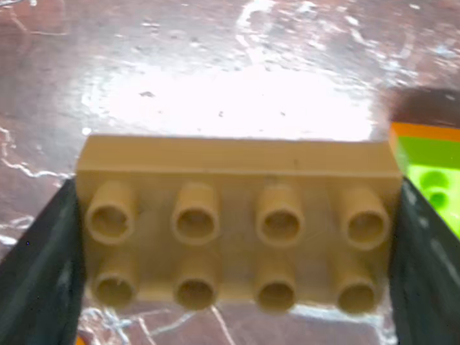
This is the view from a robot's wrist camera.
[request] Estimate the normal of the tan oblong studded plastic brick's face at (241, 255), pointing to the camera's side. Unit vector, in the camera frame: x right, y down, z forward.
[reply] [0.00, 0.61, -0.80]
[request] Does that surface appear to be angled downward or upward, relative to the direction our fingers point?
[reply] upward
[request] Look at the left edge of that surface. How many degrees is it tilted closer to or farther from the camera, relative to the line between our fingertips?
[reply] 1° closer to the camera
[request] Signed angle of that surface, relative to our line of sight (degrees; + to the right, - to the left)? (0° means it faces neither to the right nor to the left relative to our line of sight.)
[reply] 2
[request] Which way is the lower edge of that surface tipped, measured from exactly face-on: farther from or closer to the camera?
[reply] farther from the camera
